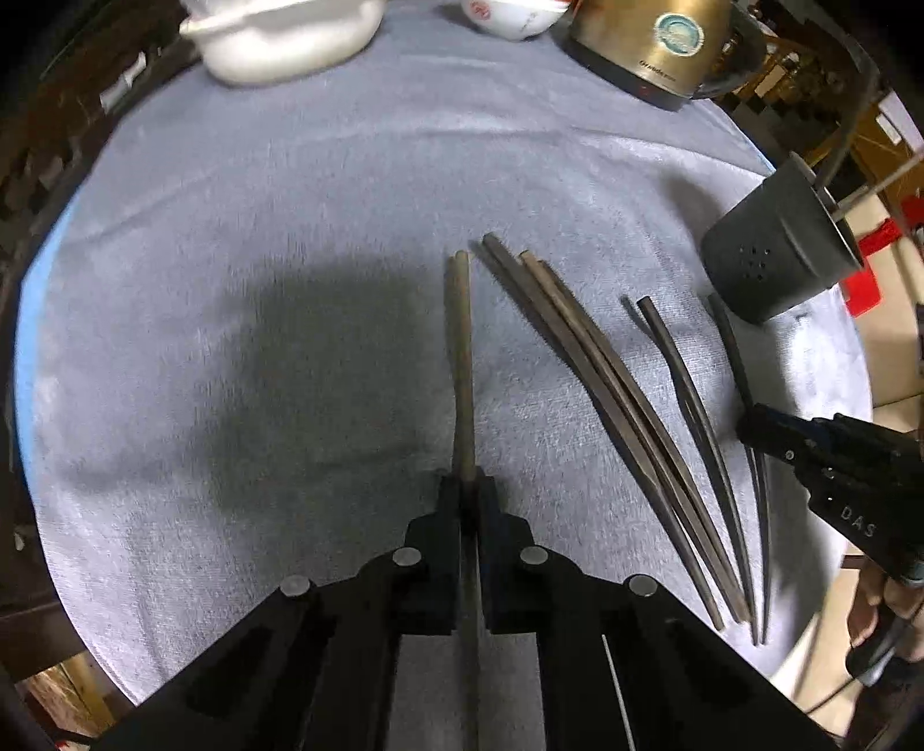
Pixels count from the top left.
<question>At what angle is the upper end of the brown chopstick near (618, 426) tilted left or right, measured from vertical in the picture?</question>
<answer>left by 31 degrees</answer>
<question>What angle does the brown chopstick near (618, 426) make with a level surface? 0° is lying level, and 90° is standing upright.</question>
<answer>1 degree</answer>
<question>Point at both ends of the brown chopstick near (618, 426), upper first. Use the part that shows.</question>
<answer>(484, 236) and (718, 631)</answer>
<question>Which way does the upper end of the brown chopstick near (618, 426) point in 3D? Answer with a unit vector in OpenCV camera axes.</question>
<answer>(-0.56, -0.82, 0.12)</answer>
